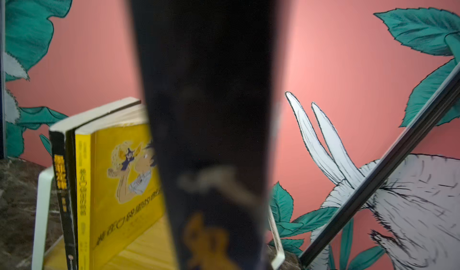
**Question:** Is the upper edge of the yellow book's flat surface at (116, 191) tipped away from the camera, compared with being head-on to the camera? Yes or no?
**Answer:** No.

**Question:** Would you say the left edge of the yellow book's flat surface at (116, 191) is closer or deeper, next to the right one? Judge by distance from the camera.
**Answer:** Closer.

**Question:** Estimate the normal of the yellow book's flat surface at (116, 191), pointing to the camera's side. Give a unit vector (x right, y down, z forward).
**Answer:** (0.90, 0.36, -0.25)

